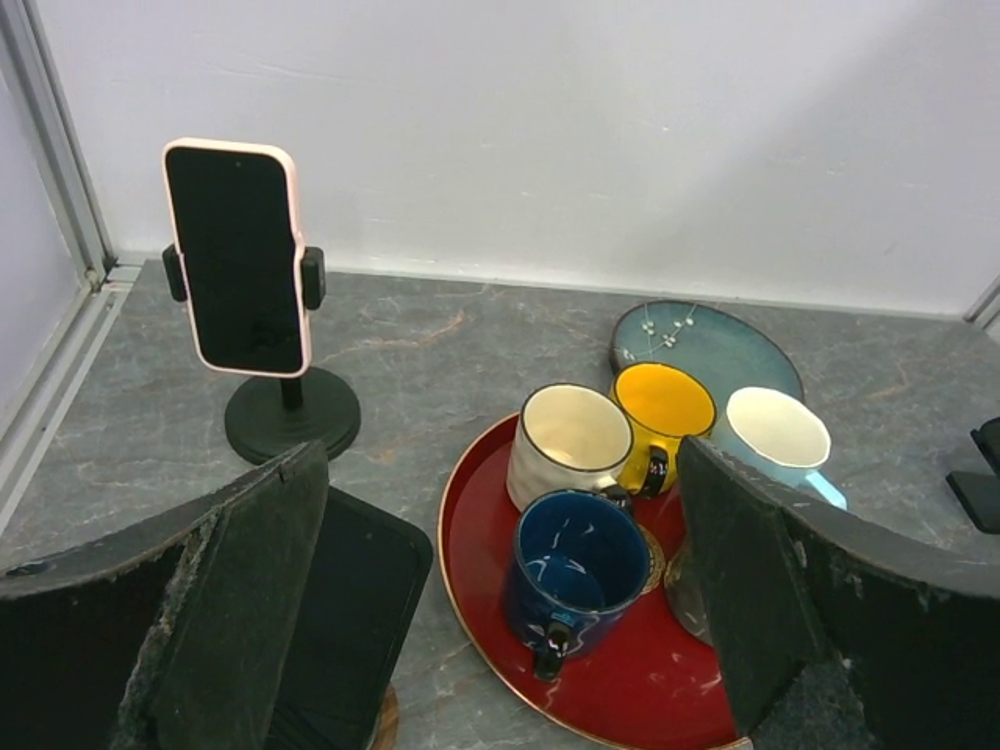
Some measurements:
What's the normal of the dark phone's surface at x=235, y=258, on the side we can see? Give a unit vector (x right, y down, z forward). [-0.08, 0.53, -0.84]
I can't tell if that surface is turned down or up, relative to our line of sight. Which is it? down
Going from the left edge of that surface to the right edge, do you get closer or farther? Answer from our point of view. closer
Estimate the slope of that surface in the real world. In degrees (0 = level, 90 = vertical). 80 degrees
